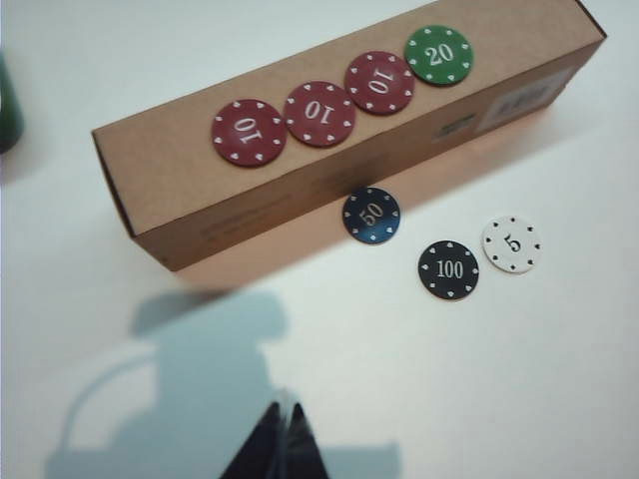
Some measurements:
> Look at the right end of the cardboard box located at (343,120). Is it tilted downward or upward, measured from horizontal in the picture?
Up
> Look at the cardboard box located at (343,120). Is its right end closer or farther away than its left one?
Farther away
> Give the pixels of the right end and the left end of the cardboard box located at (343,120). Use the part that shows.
(599,11) and (120,214)
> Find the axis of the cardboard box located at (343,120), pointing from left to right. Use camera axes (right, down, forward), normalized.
[0.89, -0.42, 0.15]
